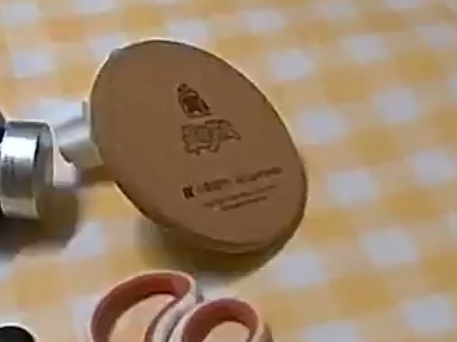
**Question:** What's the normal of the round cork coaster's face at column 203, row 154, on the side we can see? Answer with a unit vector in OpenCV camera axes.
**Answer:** x=0.53, y=-0.51, z=-0.68

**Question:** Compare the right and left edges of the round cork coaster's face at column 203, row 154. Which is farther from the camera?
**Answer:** right

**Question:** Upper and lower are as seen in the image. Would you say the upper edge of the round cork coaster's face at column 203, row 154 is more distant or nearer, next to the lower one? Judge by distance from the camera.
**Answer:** more distant

